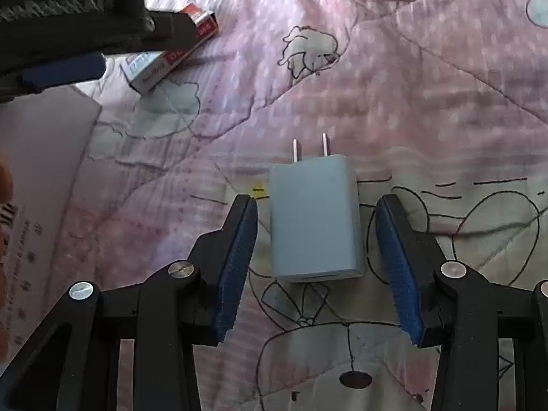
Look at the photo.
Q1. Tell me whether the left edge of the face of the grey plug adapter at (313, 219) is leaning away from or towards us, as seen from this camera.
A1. away from us

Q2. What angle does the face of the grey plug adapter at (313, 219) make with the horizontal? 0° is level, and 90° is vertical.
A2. 7 deg

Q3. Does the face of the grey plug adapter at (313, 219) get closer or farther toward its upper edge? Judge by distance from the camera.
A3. farther

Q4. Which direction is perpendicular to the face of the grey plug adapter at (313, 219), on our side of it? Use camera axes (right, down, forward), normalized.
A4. x=-0.35, y=-0.22, z=-0.91

